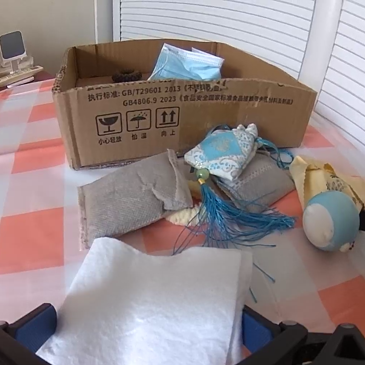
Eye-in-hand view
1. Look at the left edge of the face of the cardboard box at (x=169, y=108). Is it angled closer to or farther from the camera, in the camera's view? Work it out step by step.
Normal (right, down, forward): [0.31, 0.63, -0.71]
Result: Closer to the camera
